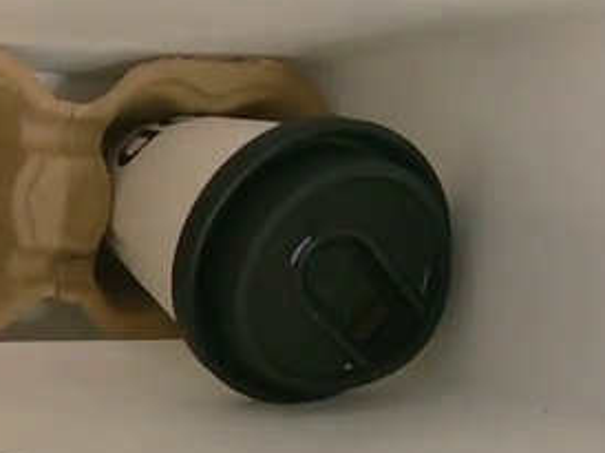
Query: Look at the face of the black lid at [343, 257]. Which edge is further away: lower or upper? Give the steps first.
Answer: Normal (right, down, forward): [0.49, 0.17, -0.85]
Result: the lower edge
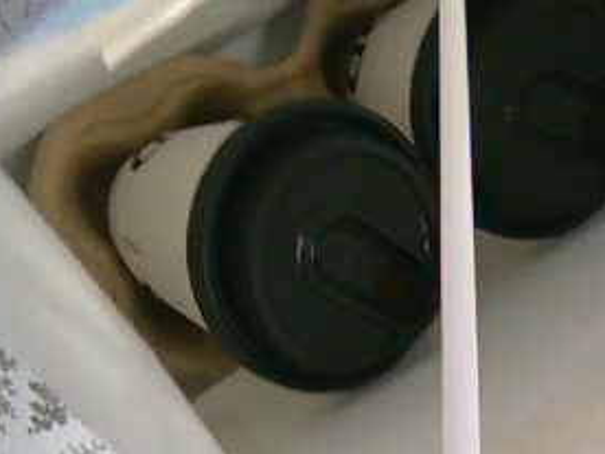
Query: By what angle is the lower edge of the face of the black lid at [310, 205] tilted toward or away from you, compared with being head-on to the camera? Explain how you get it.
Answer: Normal (right, down, forward): [0.46, 0.09, -0.88]
Result: 5° away from me
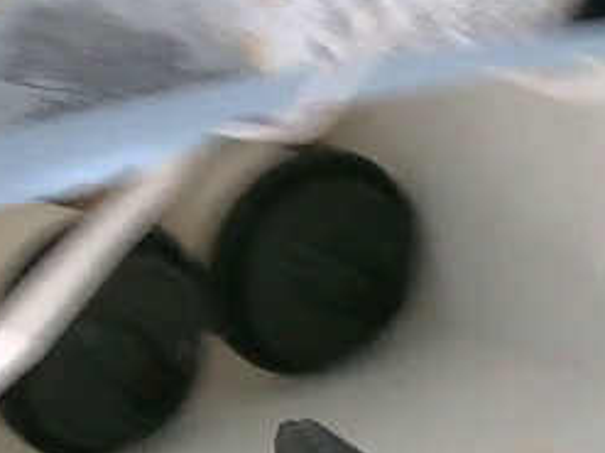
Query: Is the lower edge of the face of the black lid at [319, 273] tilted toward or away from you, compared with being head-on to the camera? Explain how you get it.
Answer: Normal (right, down, forward): [0.50, 0.23, -0.83]
Result: away from me
